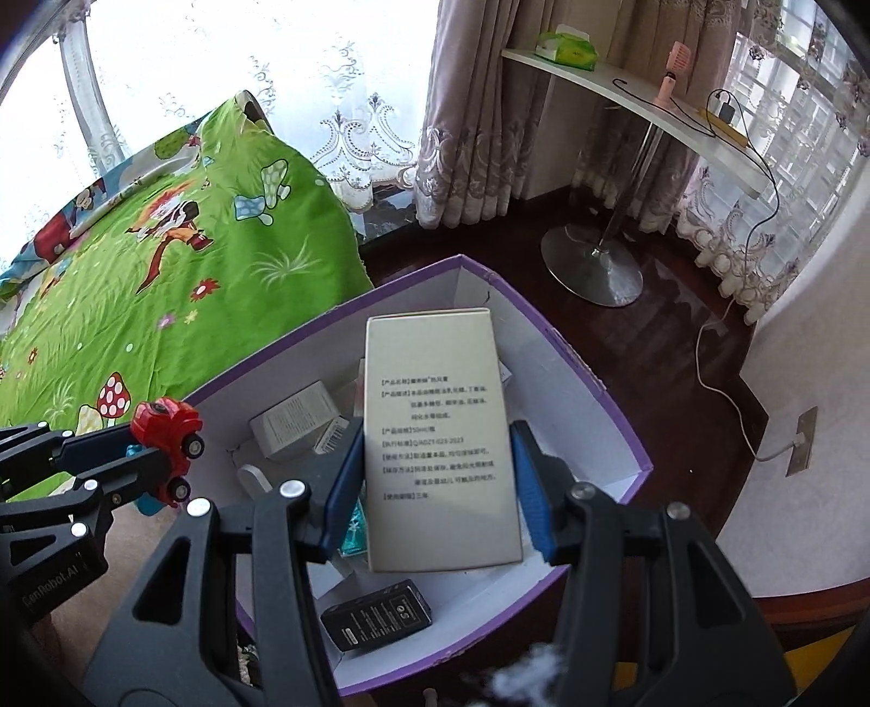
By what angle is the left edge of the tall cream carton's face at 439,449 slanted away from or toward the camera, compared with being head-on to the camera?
0 degrees.
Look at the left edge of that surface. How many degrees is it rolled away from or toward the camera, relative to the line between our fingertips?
0 degrees.
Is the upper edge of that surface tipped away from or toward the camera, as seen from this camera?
Away from the camera.
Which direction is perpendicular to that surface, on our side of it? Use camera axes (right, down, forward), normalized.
(-0.02, -0.44, -0.90)
